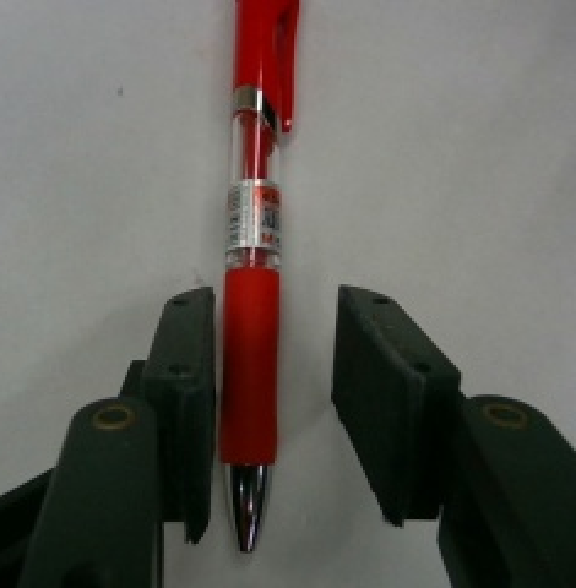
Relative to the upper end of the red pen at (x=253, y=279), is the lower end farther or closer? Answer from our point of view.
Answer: Closer.
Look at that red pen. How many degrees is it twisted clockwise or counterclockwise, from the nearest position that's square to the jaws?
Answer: Clockwise by 3 deg.
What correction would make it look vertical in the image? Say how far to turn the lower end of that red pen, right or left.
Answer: Turn it right by 2 deg.
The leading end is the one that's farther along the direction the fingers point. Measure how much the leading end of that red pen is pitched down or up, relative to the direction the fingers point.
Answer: Up by 58 deg.
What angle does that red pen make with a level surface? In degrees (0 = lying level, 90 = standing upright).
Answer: 0 deg.
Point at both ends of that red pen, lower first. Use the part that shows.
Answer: (x=243, y=550) and (x=262, y=0)
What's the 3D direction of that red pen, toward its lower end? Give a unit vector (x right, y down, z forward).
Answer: x=-0.02, y=0.97, z=-0.26
